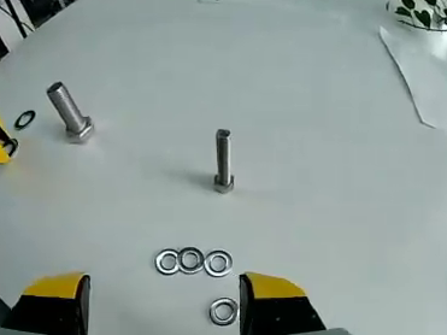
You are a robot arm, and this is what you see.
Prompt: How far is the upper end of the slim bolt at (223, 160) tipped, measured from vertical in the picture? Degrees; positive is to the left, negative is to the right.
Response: 1

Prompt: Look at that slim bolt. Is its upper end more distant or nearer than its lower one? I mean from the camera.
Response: Nearer

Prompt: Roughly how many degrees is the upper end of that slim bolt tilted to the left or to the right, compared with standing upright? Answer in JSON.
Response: {"direction": "left", "degrees": 1}

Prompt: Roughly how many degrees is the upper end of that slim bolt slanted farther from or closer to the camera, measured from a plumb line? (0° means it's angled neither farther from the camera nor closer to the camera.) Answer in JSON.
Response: {"direction": "farther", "degrees": 2}

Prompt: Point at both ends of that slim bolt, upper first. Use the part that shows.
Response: (222, 129) and (223, 192)

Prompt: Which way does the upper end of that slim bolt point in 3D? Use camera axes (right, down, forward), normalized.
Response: x=-0.01, y=-0.59, z=-0.80

